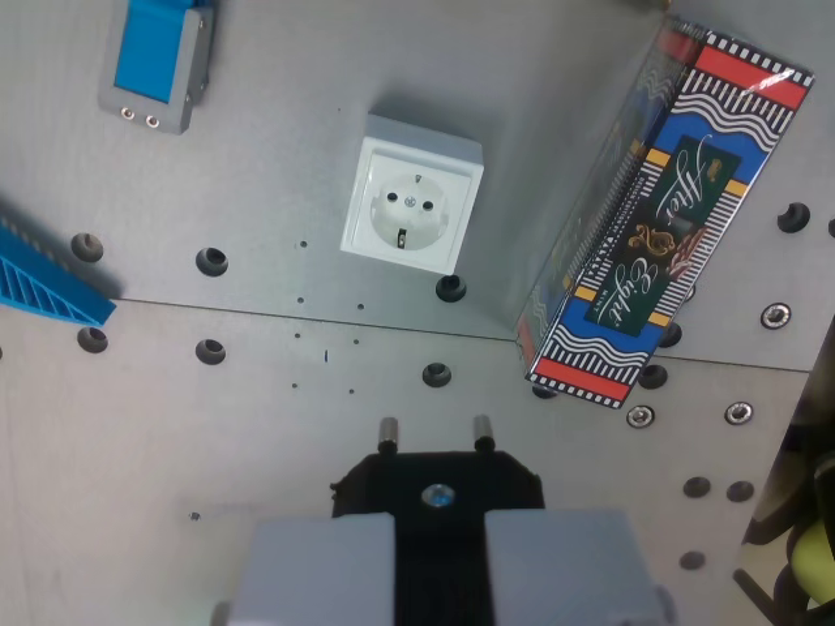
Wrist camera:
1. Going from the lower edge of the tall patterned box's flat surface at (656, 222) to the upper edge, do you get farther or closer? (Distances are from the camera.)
closer
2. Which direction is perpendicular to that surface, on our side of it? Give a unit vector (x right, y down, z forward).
x=0.02, y=0.43, z=-0.90
